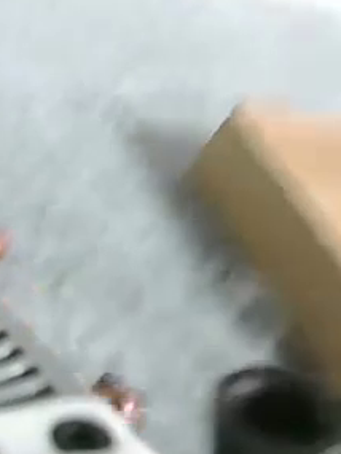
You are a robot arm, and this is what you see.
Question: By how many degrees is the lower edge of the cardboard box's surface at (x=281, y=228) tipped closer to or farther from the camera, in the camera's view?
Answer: closer by 3°

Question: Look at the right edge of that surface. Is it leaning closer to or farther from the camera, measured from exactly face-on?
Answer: closer

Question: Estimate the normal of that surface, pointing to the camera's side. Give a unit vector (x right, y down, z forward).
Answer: [-0.79, -0.04, -0.61]

